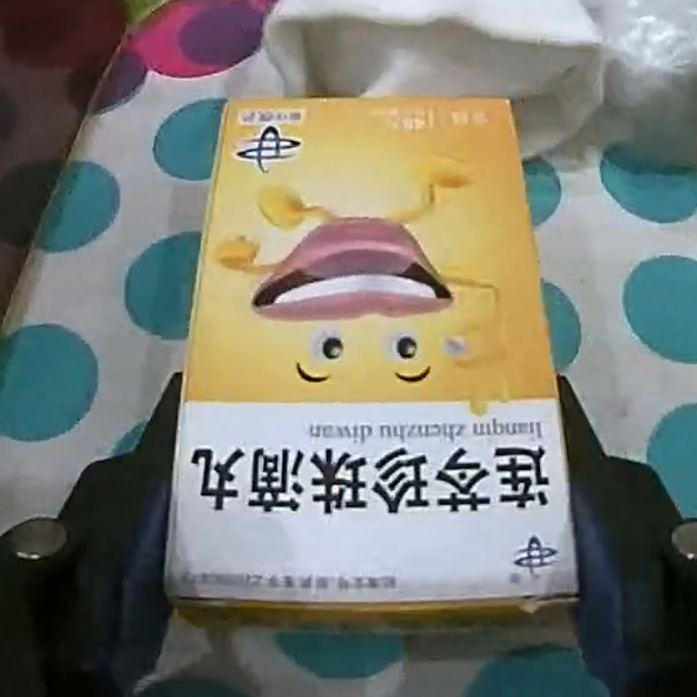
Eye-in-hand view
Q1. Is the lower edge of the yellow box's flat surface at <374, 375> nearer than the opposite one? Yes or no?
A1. yes

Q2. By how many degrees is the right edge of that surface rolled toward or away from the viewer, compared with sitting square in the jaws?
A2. 1 degree toward

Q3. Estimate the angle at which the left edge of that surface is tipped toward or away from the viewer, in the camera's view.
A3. 0 degrees

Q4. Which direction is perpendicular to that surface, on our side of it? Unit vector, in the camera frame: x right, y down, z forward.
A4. [-0.03, -0.46, -0.89]

